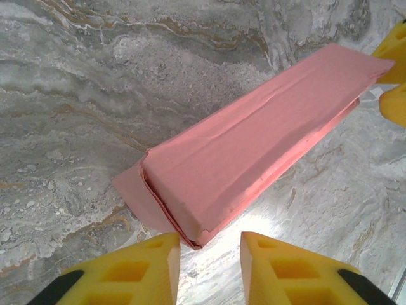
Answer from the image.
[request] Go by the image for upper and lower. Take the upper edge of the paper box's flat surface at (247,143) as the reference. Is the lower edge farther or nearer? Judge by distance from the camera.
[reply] Nearer.
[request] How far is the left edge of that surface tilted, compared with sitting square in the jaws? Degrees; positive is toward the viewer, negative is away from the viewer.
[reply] 5
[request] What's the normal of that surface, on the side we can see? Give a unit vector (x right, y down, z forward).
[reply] x=0.07, y=-0.57, z=-0.82
